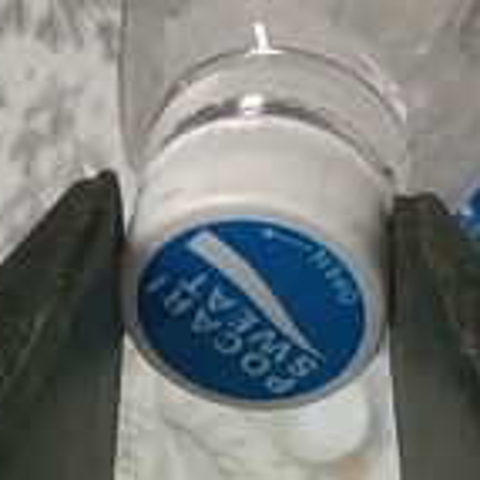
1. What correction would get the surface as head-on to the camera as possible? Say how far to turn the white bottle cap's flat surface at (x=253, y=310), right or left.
turn it 2 deg right
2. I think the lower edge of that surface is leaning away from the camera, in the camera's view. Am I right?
yes
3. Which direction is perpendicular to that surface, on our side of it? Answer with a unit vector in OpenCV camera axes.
(-0.04, 0.60, -0.80)
